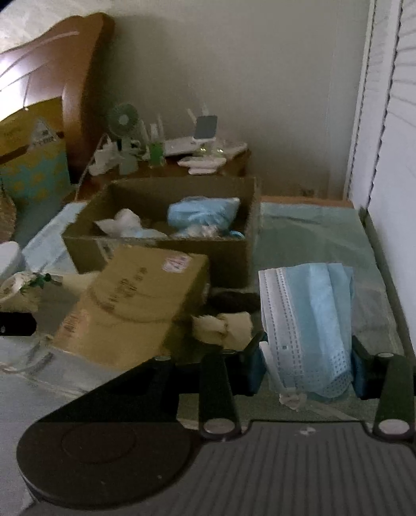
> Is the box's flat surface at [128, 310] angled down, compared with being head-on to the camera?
no
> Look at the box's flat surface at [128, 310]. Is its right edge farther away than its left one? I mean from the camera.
no
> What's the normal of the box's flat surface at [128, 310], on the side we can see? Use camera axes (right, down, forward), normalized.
(-0.09, -0.80, -0.60)
